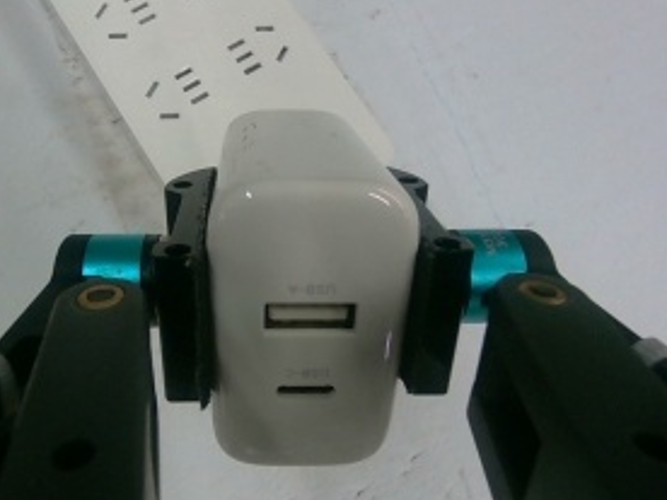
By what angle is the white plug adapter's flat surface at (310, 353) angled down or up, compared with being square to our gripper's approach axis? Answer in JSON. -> {"direction": "down", "degrees": 9}
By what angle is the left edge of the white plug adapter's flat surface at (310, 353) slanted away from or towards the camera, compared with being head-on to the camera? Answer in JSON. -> {"direction": "towards", "degrees": 10}
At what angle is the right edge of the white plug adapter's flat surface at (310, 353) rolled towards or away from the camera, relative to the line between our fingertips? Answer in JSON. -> {"direction": "away", "degrees": 2}
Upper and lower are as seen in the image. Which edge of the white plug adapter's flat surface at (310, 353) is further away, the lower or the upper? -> Lower.
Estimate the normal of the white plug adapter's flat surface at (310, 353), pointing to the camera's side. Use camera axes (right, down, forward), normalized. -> (0.18, 0.46, -0.87)
